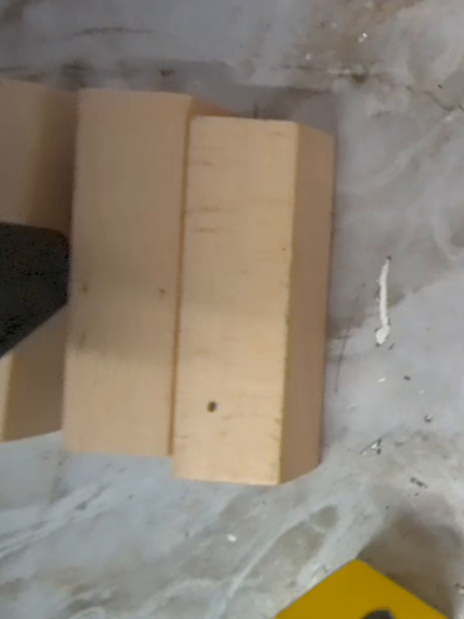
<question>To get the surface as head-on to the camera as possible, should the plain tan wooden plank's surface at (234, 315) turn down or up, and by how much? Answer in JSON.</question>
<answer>{"turn": "up", "degrees": 3}</answer>
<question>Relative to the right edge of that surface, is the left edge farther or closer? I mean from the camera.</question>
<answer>farther</answer>
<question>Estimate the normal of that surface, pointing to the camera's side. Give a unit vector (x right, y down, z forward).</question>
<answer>x=-0.60, y=0.04, z=-0.80</answer>
